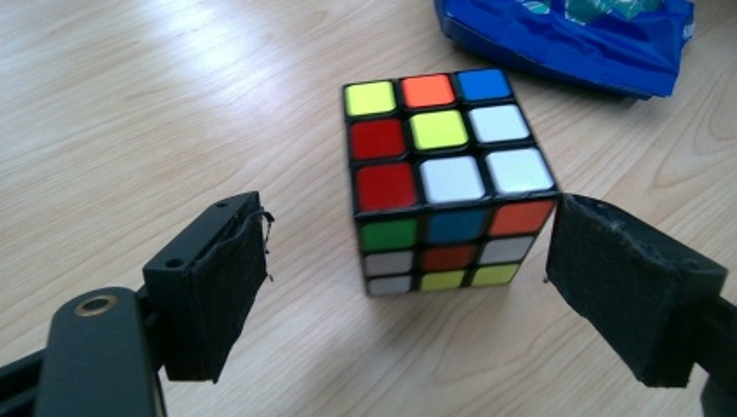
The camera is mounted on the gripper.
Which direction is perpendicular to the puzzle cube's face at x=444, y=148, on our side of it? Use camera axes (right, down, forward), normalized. (-0.08, -0.55, -0.83)
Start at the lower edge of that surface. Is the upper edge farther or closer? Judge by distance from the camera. Farther.
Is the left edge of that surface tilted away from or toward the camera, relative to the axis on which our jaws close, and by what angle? Away by 4°.
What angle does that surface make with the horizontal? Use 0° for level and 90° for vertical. 1°.
